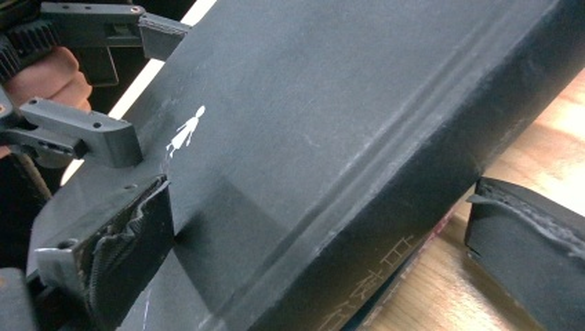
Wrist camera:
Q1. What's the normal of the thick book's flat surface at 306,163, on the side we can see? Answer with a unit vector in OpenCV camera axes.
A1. x=-0.52, y=-0.40, z=-0.75

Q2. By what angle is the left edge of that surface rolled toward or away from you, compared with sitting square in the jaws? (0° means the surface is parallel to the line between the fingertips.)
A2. Away from me by 32°

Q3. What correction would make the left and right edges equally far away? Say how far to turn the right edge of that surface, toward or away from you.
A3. Turn it away from me by 32°

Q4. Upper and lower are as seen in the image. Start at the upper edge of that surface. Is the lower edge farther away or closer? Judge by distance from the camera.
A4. Closer

